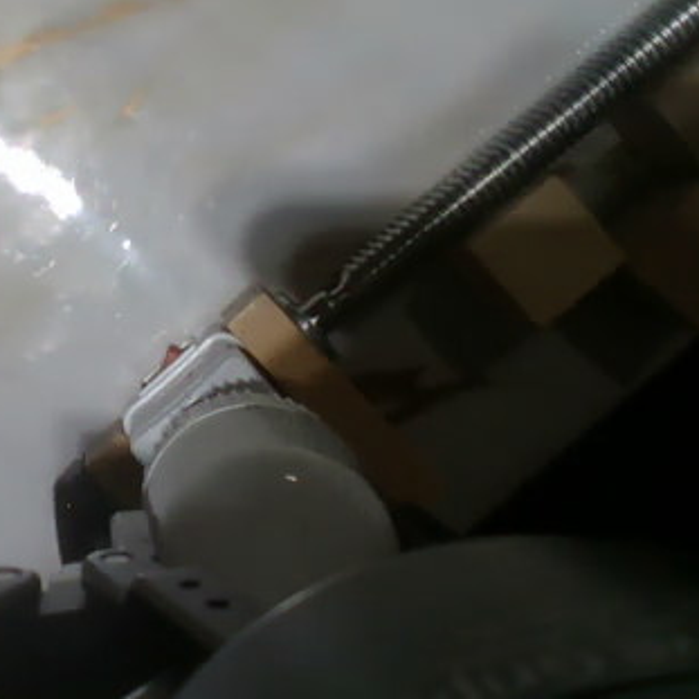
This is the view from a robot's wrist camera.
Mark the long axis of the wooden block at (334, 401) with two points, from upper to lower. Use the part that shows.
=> (243, 307) and (432, 501)
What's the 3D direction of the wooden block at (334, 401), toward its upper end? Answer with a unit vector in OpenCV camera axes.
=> x=-0.66, y=-0.70, z=-0.27
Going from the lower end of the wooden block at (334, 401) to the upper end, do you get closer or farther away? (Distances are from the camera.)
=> Closer.
